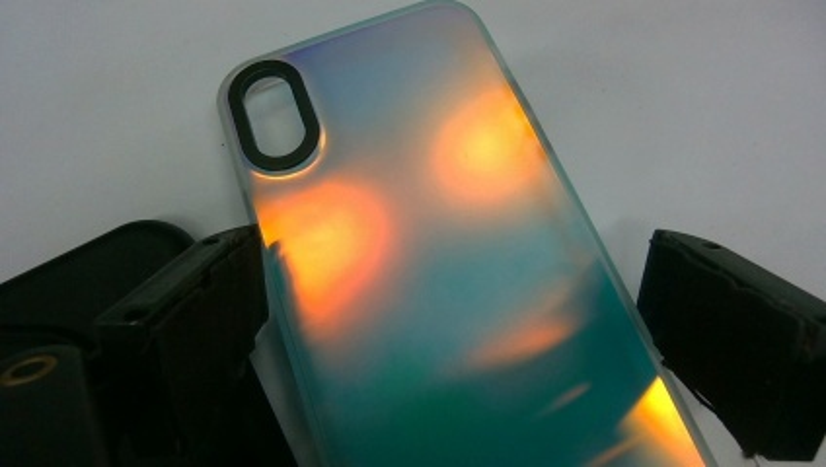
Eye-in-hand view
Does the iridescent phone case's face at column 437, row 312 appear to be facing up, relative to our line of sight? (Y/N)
Y
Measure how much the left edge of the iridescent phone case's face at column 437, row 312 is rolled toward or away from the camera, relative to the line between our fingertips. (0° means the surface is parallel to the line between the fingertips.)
toward the camera by 1 degree
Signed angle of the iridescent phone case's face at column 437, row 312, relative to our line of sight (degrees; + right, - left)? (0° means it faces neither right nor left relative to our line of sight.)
4
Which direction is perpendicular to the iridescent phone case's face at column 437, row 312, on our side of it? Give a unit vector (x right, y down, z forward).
x=0.02, y=-0.32, z=-0.95
